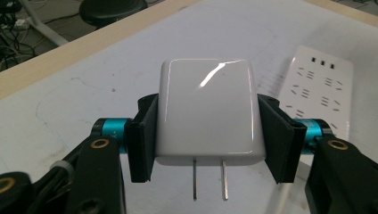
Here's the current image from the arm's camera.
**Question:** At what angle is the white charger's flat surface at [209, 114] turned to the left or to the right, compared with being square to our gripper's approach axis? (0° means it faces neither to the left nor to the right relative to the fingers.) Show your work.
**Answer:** Normal (right, down, forward): [-0.01, -0.41, -0.91]
Fingers: [0.00, -0.32, 0.95]
Result: To the left by 1 degree.

